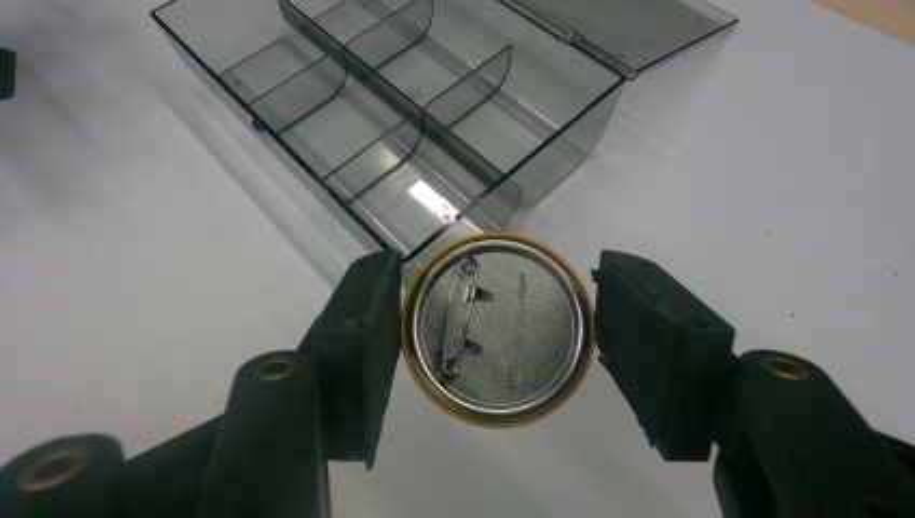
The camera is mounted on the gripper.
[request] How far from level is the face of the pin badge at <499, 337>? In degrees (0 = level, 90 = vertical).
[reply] 11 degrees.
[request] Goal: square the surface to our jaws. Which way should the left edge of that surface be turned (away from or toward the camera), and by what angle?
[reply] Turn it toward the camera by 1 degree.
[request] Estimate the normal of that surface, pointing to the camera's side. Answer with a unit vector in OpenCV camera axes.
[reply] (0.00, -0.26, -0.97)
